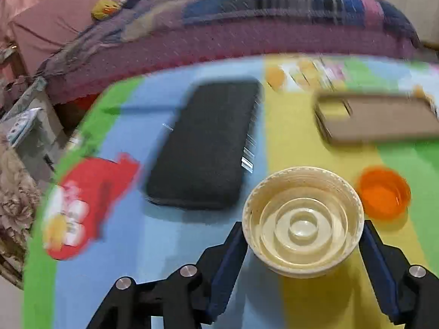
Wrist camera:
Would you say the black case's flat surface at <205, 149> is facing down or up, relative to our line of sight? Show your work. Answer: Normal (right, down, forward): [-0.20, -0.64, -0.74]
Result: up
